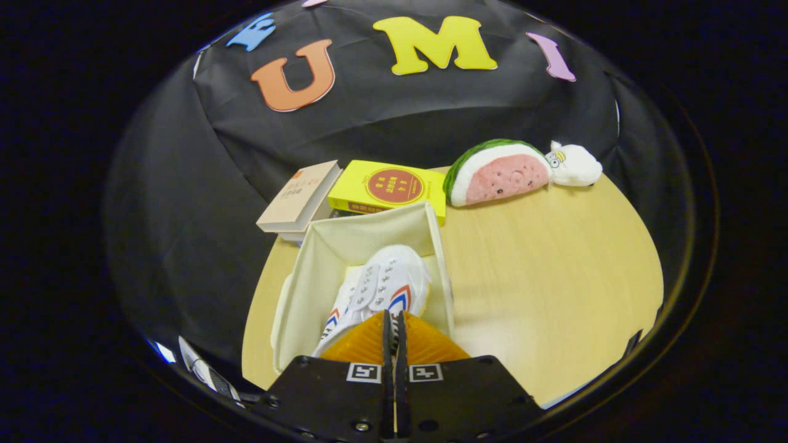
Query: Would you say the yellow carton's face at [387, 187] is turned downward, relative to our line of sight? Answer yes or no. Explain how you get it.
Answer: Normal (right, down, forward): x=0.06, y=-0.62, z=-0.79
Result: No
